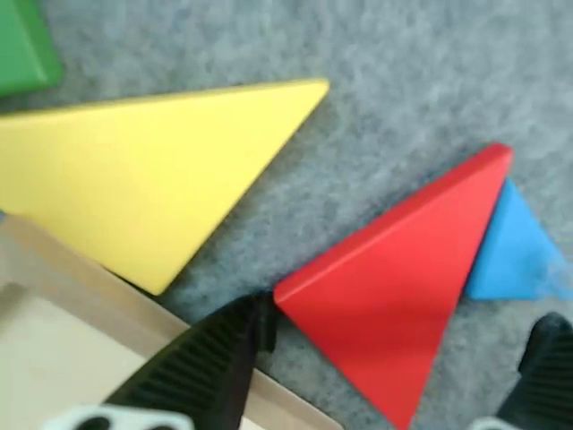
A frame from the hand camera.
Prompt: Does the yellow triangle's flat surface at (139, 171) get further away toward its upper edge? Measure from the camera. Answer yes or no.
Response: no

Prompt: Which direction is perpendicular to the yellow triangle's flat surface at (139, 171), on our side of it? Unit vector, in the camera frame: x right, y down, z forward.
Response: x=-0.03, y=0.42, z=-0.91

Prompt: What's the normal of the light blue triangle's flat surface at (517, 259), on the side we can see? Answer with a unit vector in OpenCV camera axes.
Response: x=0.00, y=0.46, z=-0.89

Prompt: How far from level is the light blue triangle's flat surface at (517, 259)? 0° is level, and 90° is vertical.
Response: 2 degrees

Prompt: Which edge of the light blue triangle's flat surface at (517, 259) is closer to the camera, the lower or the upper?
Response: upper

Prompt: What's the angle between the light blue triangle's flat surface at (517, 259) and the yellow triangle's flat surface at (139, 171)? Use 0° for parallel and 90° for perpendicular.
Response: 3 degrees

